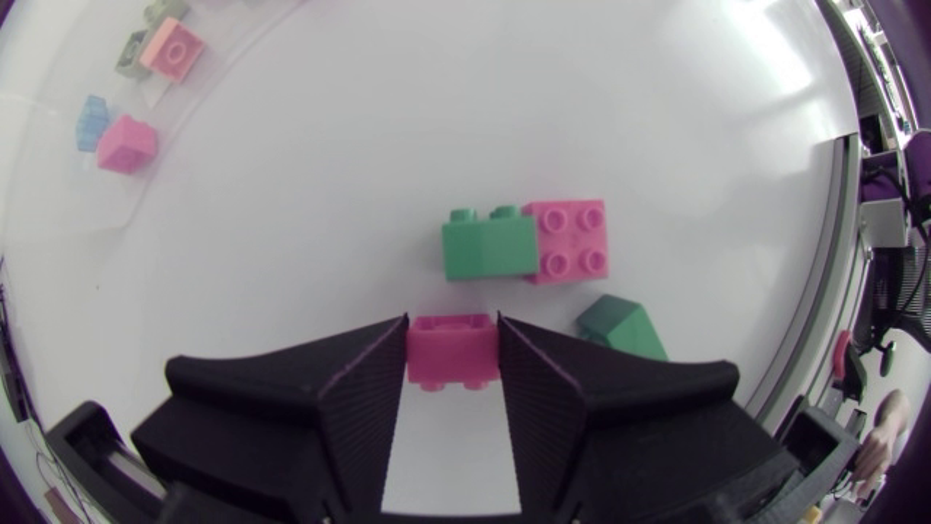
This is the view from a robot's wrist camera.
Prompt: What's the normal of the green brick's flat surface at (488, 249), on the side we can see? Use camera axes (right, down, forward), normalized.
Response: x=0.06, y=0.03, z=-1.00

